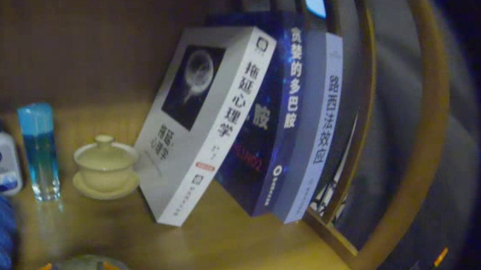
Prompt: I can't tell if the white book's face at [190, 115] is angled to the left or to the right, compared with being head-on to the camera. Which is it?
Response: left

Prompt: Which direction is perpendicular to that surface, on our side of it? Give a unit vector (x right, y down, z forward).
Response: x=-0.69, y=-0.29, z=-0.66

